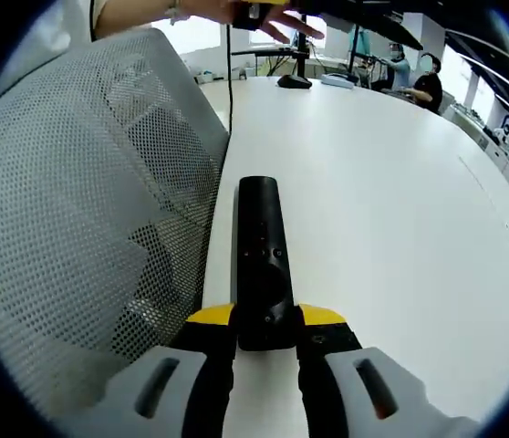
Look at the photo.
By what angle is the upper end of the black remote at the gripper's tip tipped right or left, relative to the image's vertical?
Left by 2 degrees
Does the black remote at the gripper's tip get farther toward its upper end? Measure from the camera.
Yes
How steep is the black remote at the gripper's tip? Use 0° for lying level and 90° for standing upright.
3 degrees
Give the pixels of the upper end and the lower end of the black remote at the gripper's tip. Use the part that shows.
259,176 and 266,350
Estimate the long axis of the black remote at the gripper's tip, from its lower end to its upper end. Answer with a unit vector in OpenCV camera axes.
(-0.01, -0.82, 0.57)
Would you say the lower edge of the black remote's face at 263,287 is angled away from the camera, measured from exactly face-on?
No
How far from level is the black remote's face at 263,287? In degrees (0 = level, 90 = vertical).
3 degrees
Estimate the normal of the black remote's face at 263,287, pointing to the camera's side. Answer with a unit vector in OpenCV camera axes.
(-0.04, -0.57, -0.82)
